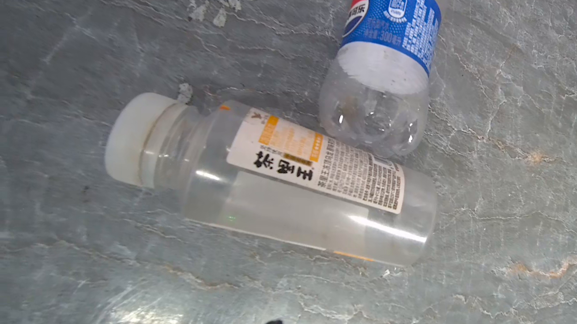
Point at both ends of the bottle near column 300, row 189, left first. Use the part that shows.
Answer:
column 111, row 130 and column 432, row 230
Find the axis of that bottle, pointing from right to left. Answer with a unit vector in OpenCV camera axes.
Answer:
(-0.94, -0.33, 0.00)
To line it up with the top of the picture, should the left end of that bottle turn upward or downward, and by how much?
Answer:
Turn it 17° downward.
